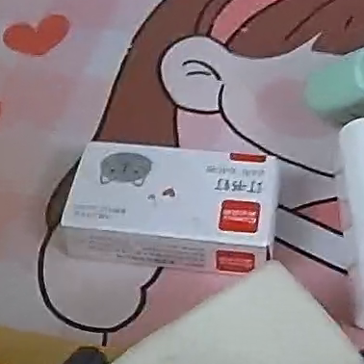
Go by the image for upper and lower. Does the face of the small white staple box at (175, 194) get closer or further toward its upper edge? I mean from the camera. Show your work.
Normal (right, down, forward): (-0.06, -0.63, -0.77)
Result: further
